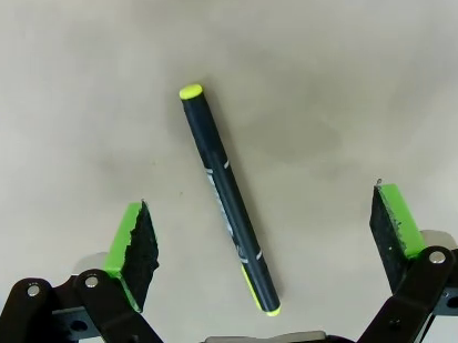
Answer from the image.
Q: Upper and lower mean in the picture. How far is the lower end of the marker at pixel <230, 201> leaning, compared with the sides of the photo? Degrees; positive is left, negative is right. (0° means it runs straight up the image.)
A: -20
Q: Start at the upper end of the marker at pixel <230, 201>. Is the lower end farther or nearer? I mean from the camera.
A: farther
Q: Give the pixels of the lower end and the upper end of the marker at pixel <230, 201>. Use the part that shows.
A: <273, 316> and <189, 85>
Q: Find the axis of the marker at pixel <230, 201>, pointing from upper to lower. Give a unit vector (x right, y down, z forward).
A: x=0.28, y=0.83, z=0.48
